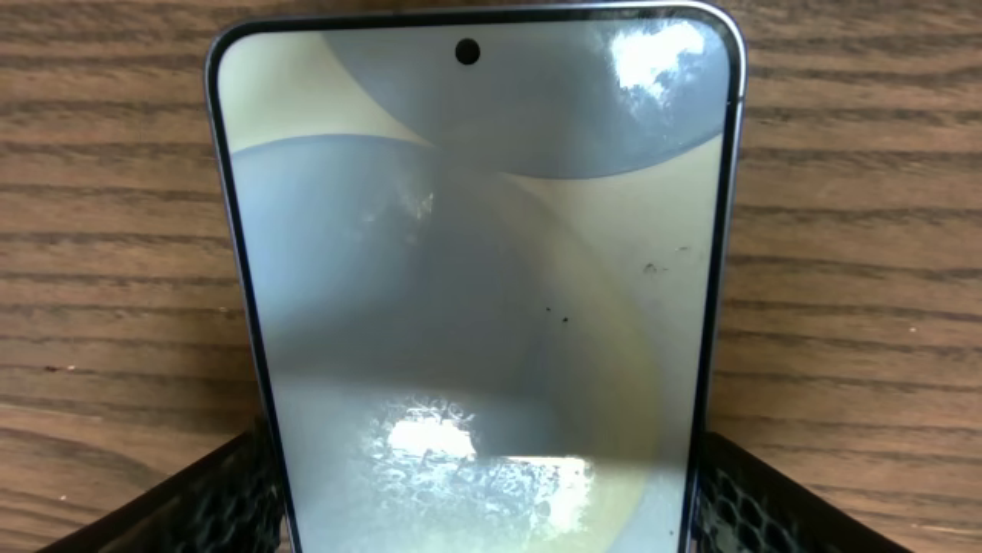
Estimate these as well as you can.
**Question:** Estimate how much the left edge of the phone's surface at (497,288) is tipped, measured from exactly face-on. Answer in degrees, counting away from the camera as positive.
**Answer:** 1

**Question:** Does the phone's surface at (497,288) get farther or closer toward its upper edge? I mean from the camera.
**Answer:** Closer.

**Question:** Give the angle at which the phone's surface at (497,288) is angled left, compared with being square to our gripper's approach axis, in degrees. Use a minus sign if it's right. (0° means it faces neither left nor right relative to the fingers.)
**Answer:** 2

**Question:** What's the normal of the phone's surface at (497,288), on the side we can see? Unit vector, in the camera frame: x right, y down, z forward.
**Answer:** [-0.04, 0.31, -0.95]

